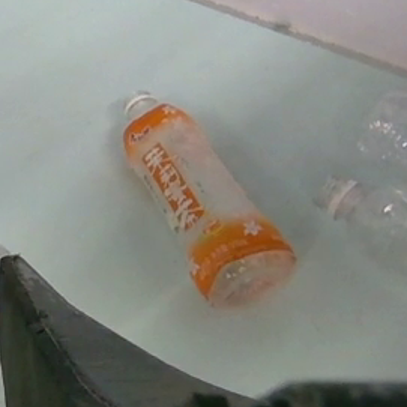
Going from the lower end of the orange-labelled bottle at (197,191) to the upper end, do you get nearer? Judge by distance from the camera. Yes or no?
No
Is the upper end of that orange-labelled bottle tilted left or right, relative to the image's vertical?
Left
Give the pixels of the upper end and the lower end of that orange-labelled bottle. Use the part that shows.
(136,93) and (261,296)
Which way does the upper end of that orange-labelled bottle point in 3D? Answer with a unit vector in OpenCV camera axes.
x=-0.40, y=-0.71, z=0.58
